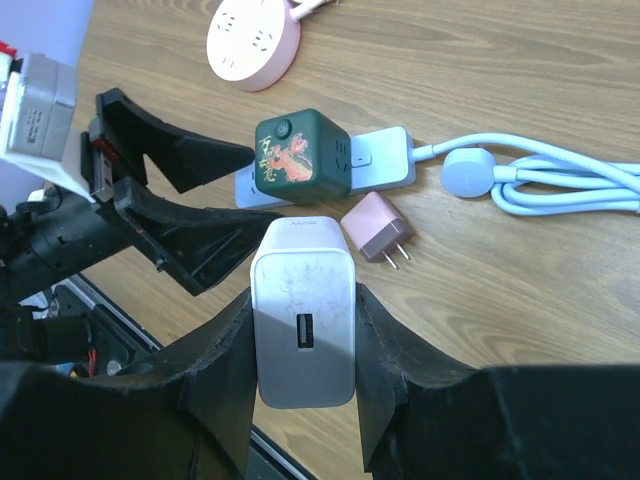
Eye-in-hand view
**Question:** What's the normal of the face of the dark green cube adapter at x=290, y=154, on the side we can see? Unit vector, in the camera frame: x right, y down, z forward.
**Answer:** x=-0.49, y=-0.08, z=-0.87

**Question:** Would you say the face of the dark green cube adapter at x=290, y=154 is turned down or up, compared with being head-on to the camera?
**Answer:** up

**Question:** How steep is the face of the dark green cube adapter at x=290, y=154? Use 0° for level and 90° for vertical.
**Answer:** 1 degree

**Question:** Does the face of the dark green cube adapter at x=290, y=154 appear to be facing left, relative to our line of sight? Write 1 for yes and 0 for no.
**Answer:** 1

